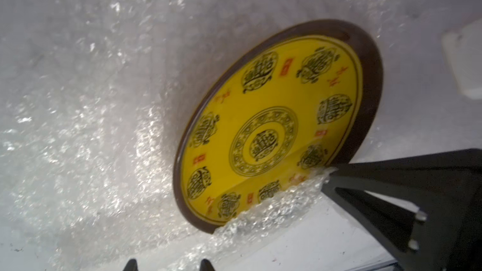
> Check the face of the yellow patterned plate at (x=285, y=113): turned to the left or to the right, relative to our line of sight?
to the right
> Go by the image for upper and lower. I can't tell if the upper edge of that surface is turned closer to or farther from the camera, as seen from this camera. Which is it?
closer to the camera
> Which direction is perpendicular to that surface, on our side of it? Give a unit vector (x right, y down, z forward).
[0.42, 0.49, -0.77]
